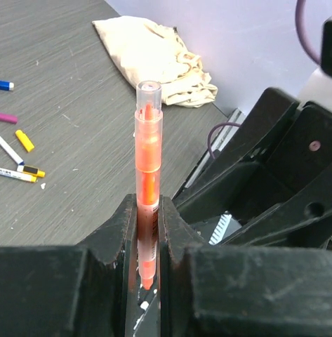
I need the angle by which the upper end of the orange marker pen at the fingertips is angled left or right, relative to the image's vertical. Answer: 1° right
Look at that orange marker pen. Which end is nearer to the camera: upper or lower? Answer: Upper
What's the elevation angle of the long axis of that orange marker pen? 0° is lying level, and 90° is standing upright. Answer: 55°
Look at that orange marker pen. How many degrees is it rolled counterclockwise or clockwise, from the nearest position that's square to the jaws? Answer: 0°
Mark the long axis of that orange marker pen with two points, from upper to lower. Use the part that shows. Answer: (150, 81) and (146, 289)
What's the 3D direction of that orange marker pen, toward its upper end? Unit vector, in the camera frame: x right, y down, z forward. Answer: (0.05, -0.80, -0.60)
